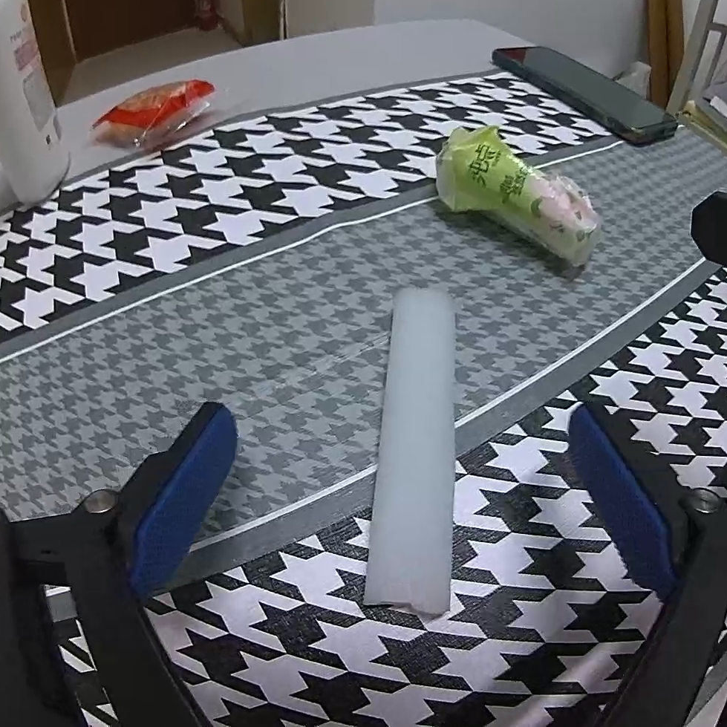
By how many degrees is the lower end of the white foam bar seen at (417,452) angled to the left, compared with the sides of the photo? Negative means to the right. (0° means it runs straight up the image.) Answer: 5
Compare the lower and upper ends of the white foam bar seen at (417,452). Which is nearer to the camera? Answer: The lower end
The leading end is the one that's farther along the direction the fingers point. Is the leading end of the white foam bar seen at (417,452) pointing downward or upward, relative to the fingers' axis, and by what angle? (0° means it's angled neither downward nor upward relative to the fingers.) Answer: Upward by 32°
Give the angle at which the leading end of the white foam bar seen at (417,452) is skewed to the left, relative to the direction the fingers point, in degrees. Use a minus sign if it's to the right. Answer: -6
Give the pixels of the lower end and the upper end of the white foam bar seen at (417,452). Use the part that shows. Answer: (403,613) and (428,289)
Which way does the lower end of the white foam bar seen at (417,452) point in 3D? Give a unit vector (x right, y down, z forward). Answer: (-0.14, 0.84, -0.53)
